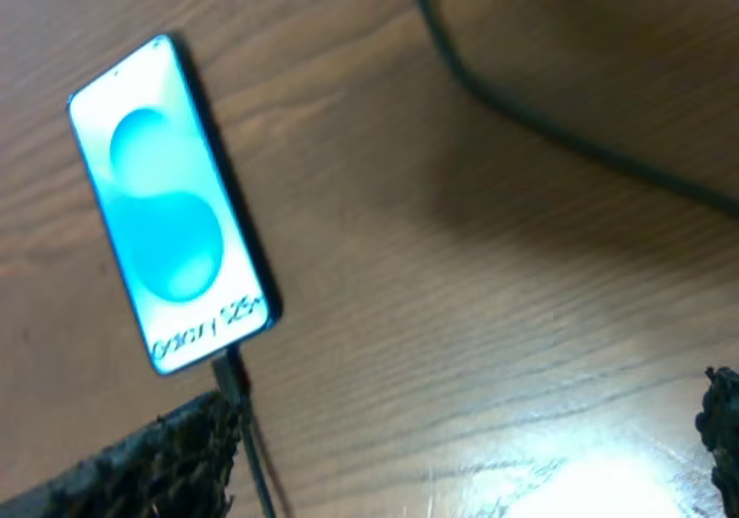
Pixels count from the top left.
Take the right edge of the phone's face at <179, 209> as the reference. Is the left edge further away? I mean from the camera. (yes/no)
Yes.
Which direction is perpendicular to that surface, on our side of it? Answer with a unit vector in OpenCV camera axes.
(-0.41, -0.01, -0.91)
